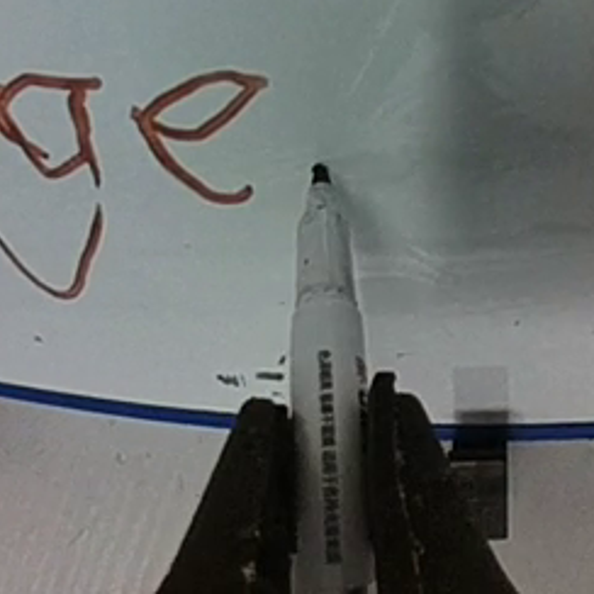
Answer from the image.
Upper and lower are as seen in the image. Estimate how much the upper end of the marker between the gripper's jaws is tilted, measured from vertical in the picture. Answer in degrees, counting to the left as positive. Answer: 2
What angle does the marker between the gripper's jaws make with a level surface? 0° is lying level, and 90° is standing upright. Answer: 37 degrees
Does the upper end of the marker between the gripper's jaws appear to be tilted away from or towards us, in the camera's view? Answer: Away
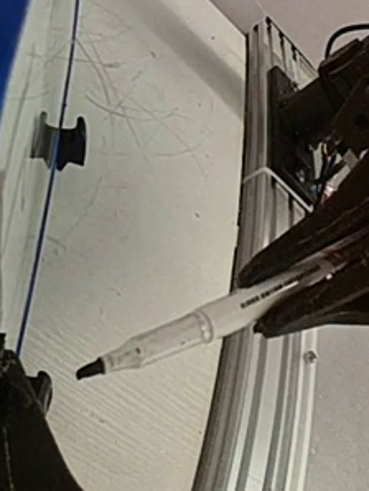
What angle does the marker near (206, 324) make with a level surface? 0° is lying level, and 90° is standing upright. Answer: 29 degrees
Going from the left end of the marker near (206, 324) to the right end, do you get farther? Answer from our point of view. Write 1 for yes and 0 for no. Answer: 1
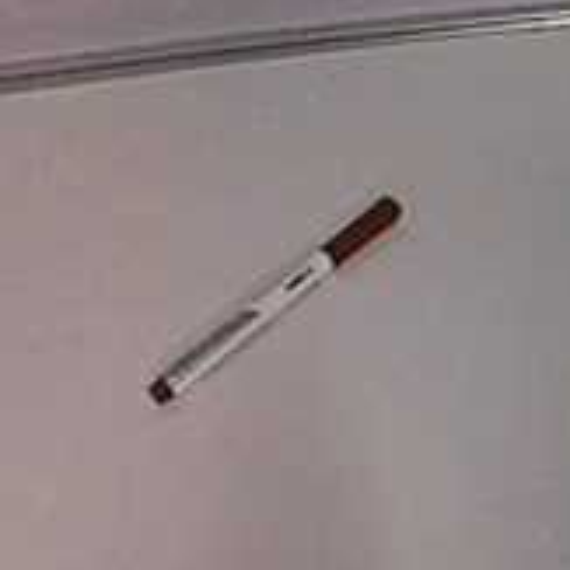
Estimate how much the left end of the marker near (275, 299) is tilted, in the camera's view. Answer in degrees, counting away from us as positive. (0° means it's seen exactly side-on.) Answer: -14
